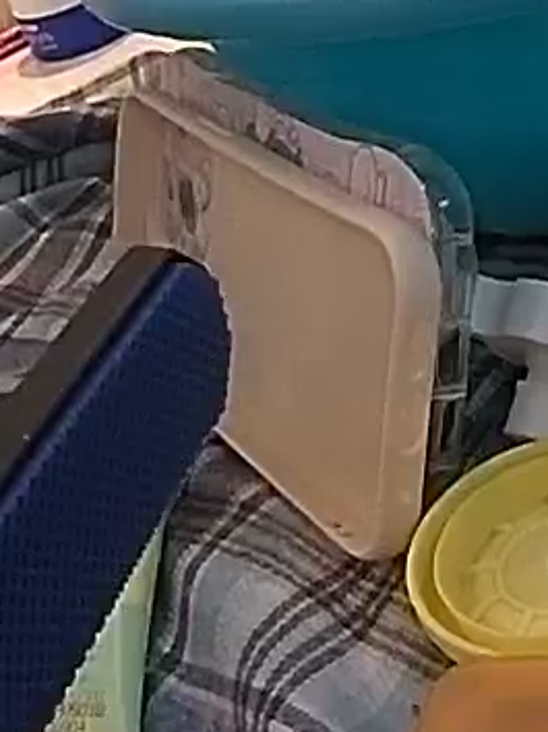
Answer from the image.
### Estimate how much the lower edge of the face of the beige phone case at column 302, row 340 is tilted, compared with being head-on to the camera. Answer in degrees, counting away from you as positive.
7

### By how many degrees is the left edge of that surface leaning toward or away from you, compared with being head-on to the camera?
59 degrees away.

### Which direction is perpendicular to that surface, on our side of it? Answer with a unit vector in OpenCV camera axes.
[-0.86, 0.07, -0.50]

